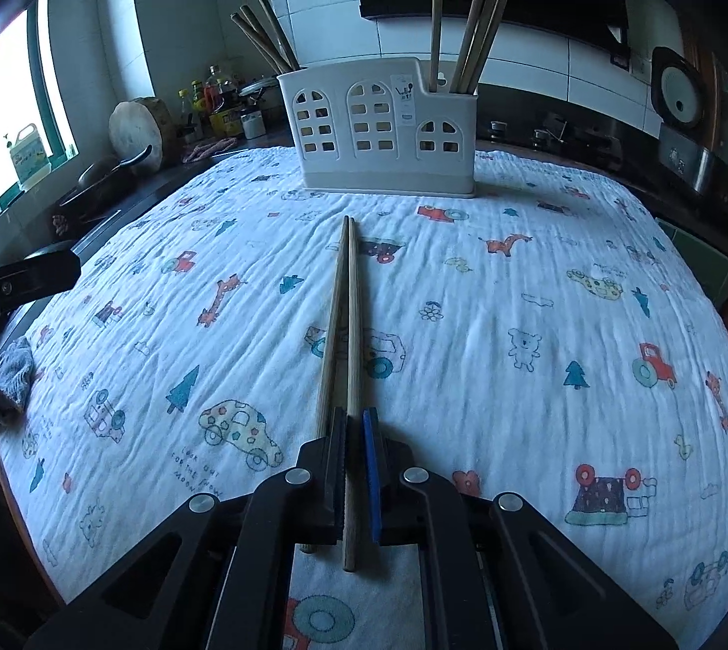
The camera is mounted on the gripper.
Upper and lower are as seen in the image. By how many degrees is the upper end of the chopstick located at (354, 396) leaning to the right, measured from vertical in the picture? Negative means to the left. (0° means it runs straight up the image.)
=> 0
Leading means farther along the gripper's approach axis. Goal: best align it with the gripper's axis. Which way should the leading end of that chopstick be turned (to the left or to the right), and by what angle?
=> Turn it to the left by 1 deg.
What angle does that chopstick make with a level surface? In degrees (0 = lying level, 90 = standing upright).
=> 1 deg.
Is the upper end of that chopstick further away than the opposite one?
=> Yes.
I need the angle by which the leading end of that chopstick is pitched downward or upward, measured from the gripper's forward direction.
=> Upward by 35 deg.
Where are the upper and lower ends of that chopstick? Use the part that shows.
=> (353, 218) and (353, 571)
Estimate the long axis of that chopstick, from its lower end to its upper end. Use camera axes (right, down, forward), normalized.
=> (-0.02, -0.73, 0.68)
